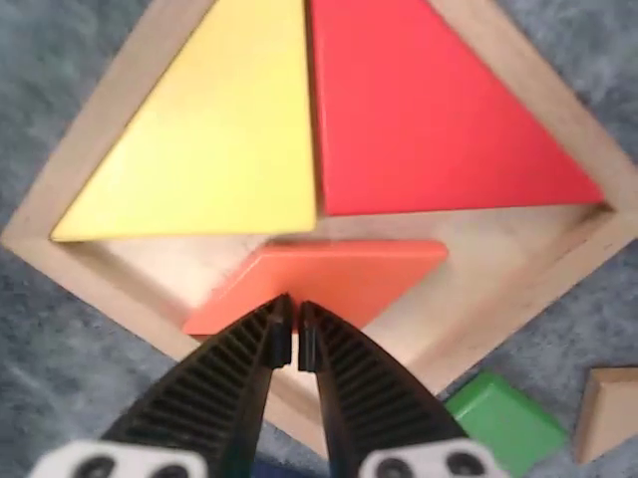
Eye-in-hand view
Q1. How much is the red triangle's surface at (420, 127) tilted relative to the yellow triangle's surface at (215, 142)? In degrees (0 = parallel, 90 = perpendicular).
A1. 2 degrees.

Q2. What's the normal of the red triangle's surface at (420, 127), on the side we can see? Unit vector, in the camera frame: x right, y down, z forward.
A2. x=0.00, y=0.35, z=-0.93

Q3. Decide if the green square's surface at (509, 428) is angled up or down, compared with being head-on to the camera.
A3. Down.

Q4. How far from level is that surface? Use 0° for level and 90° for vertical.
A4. 2 degrees.

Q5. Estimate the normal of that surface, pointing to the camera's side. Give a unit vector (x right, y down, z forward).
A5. x=-0.03, y=0.37, z=-0.93

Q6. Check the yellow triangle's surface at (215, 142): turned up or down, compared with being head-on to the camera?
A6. Down.

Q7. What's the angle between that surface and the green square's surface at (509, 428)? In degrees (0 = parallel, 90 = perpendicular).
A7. 2 degrees.

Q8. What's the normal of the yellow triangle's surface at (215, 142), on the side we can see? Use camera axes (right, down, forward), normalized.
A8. x=-0.03, y=0.34, z=-0.94

